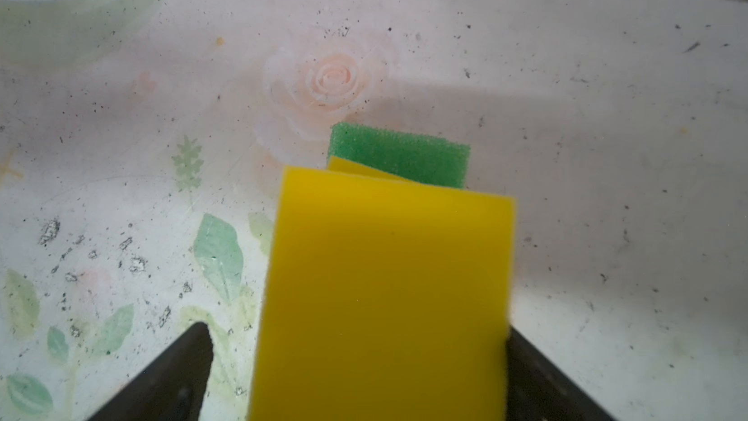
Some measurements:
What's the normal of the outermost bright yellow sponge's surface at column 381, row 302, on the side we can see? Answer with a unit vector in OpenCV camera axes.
x=-0.01, y=-0.03, z=-1.00
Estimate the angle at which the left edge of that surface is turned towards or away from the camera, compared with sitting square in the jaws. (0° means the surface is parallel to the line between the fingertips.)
6 degrees away from the camera
